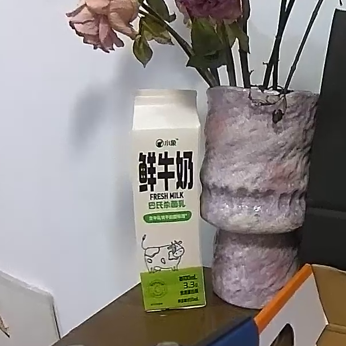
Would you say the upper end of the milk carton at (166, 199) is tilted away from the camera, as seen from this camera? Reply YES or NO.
NO
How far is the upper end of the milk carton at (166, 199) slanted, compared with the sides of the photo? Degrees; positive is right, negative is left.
-2
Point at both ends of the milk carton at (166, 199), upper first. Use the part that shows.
(167, 90) and (175, 308)
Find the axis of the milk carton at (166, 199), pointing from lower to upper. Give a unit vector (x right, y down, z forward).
x=-0.02, y=-0.99, z=-0.15
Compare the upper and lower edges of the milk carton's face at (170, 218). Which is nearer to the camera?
The upper edge.
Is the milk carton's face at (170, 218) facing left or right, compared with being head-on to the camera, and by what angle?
3 degrees right.
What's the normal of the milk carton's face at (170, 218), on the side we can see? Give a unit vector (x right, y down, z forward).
x=0.05, y=0.17, z=-0.98
